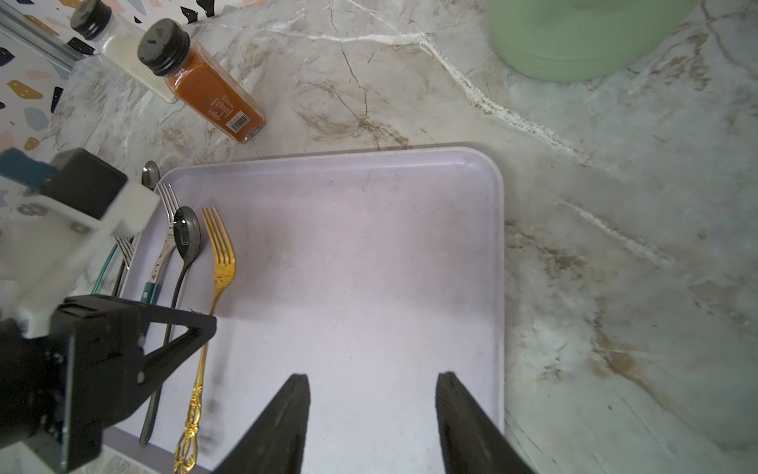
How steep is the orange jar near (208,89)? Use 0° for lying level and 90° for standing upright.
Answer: 86 degrees
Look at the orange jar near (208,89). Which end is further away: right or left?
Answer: right
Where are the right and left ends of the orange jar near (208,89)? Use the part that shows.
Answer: (256,133) and (145,31)
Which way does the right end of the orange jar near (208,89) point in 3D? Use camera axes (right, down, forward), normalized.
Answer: [0.33, 0.31, 0.89]
